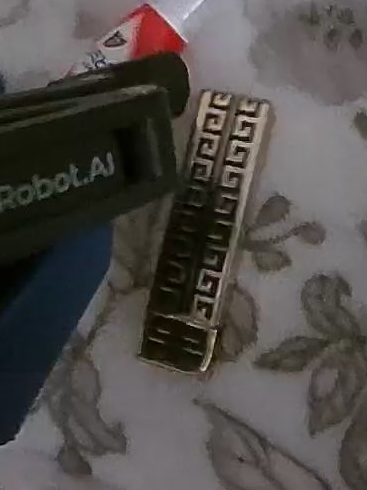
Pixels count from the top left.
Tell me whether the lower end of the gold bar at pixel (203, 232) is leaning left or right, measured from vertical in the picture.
left

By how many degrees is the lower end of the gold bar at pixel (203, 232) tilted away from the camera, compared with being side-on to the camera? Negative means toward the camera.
0

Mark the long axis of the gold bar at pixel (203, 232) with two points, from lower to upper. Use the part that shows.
(170, 369) and (241, 93)

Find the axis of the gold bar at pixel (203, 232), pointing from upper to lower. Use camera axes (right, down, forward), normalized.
x=-0.26, y=0.96, z=0.03

